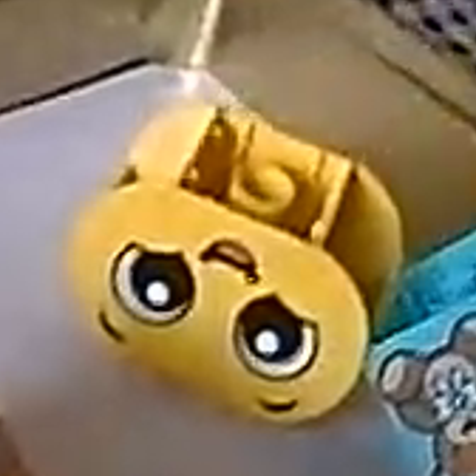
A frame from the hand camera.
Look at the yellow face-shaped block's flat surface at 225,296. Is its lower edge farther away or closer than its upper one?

Farther away

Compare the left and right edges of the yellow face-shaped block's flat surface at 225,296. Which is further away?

Left

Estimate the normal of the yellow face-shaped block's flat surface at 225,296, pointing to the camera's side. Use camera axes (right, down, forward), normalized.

[-0.29, 0.47, -0.83]

